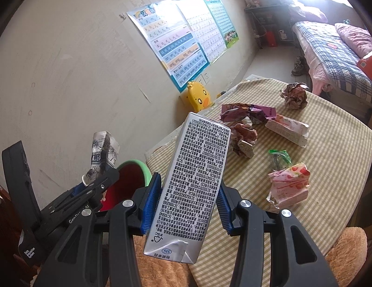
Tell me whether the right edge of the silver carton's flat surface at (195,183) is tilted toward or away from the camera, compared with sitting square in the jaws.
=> Away.
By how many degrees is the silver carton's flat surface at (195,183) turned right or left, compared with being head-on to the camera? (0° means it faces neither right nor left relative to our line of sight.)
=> 15° right.
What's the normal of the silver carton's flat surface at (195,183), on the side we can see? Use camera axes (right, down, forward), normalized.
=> x=0.19, y=-0.31, z=-0.93
